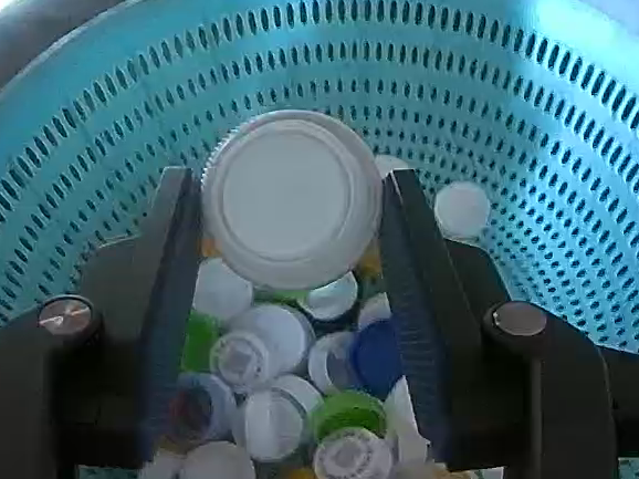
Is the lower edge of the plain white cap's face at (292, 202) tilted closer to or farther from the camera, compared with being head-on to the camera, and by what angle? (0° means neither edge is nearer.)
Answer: 0 deg
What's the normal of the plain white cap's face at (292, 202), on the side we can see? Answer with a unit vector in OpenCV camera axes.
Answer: x=0.03, y=0.05, z=-1.00
